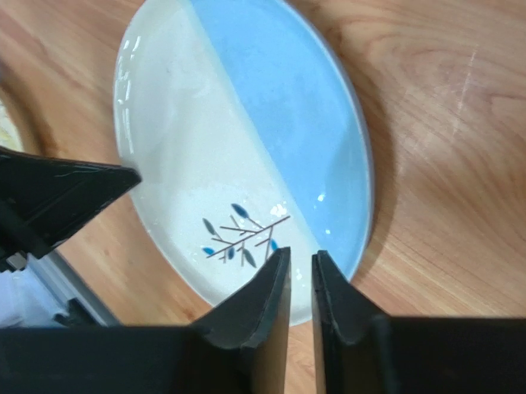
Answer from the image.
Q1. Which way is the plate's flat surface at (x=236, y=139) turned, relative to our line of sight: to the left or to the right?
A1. left

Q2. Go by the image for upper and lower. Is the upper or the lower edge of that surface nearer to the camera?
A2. upper

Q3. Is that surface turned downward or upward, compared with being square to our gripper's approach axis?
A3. up

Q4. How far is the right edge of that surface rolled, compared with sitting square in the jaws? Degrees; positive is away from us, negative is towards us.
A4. -35

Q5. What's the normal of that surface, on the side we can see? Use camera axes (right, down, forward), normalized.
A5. (-0.66, 0.28, -0.70)

